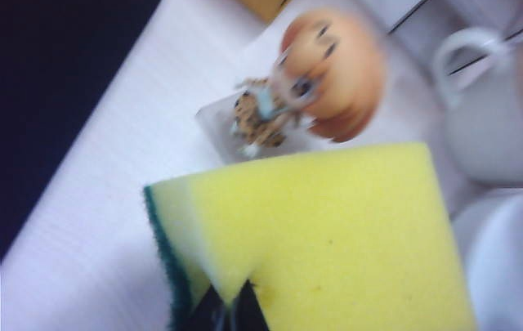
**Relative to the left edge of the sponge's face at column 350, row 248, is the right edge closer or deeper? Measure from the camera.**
deeper

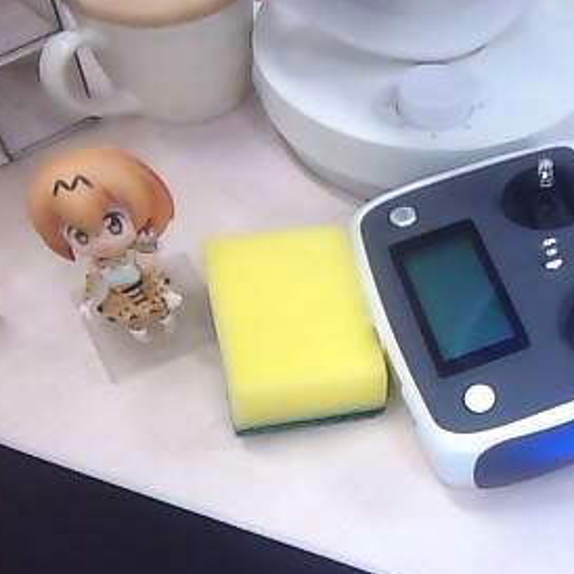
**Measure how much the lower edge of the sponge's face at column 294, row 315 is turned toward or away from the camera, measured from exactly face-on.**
40° toward the camera

